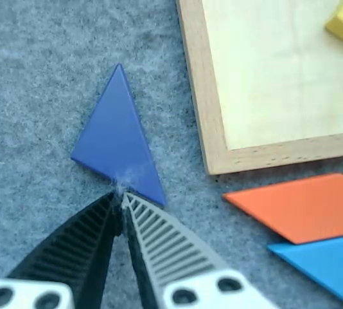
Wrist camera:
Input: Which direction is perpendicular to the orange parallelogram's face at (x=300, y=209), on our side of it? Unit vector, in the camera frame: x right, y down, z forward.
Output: [0.01, -0.08, -1.00]
